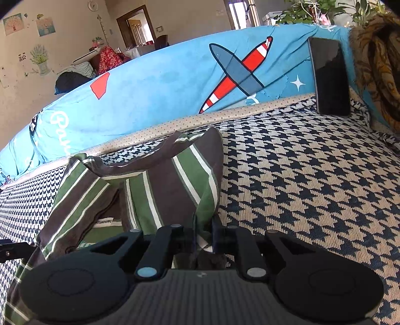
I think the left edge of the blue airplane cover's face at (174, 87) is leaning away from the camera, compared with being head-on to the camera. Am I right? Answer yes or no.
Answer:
yes
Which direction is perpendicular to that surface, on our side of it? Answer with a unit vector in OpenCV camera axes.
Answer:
(-0.15, 0.31, -0.94)
